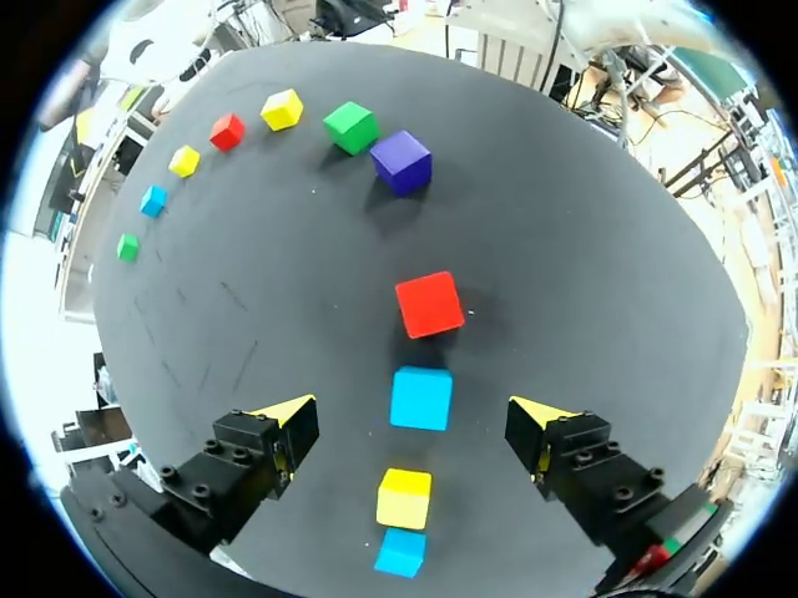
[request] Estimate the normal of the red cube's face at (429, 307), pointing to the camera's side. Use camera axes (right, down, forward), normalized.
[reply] x=-0.16, y=-0.14, z=-0.98
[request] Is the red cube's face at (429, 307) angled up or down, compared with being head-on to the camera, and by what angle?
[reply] 6° up
